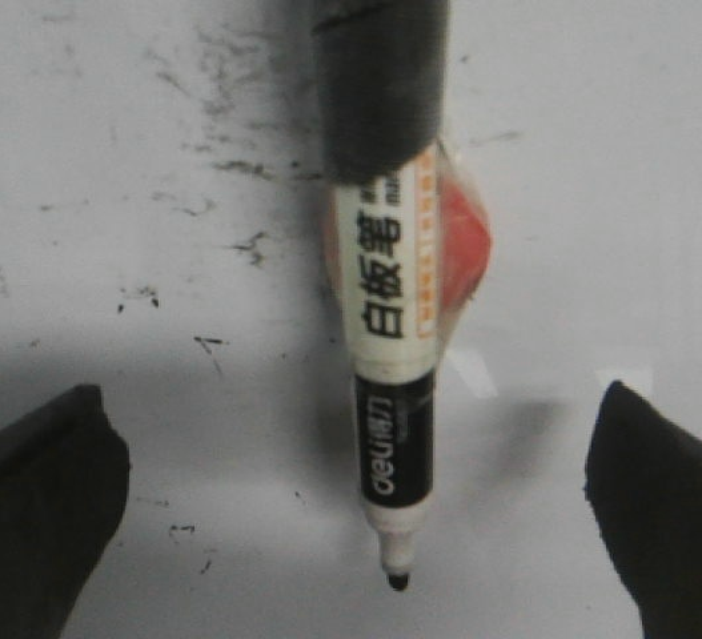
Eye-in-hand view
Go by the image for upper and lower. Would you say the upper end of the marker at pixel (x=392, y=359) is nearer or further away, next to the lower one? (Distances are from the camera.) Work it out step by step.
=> Ends: upper (x=385, y=147); lower (x=399, y=590)
Axis, lower to upper (right, down, forward): x=-0.05, y=-0.88, z=-0.48
Result: Nearer
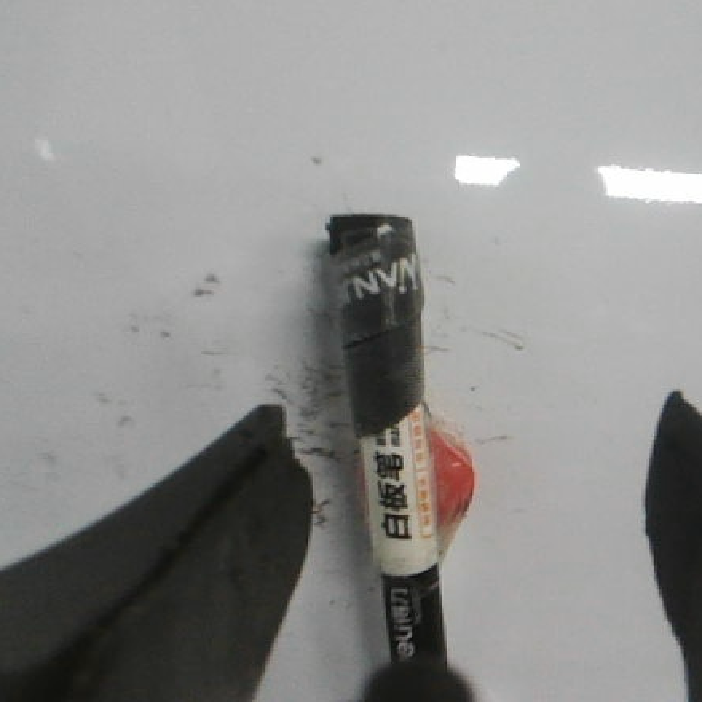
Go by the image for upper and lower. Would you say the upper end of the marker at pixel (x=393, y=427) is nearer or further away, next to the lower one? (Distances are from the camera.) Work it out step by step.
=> Ends: upper (x=369, y=212); lower (x=419, y=665)
Axis, lower to upper (right, down, forward): x=-0.12, y=-0.97, z=-0.23
Result: Nearer
